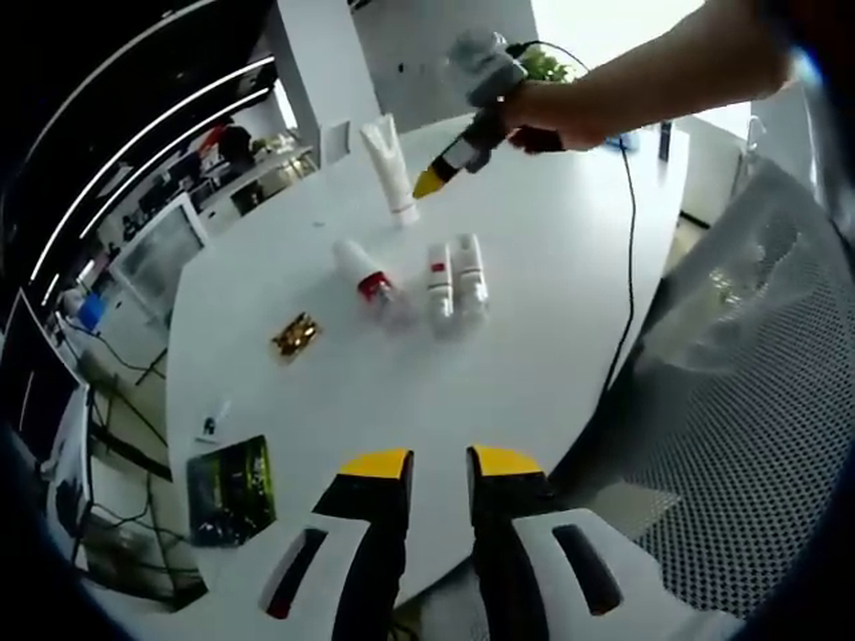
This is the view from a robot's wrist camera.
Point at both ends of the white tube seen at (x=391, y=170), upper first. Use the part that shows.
(x=375, y=117) and (x=408, y=224)
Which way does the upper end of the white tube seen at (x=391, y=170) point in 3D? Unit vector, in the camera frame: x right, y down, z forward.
(-0.23, -0.66, -0.71)
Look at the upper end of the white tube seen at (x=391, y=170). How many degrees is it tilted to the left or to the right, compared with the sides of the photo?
17° left.
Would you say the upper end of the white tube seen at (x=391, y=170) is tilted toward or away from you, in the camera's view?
Toward.
